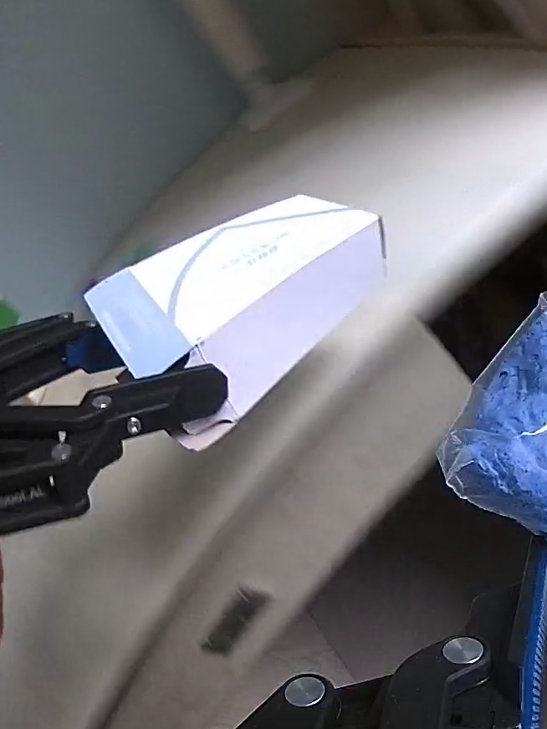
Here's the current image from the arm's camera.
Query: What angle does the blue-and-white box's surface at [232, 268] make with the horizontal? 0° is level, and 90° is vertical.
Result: 30 deg
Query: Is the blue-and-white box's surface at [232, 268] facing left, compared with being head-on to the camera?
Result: yes
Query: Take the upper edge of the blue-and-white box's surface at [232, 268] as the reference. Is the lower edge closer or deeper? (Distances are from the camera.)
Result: closer
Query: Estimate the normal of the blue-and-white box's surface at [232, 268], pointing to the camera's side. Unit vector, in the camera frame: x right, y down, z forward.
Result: [-0.19, -0.69, -0.70]
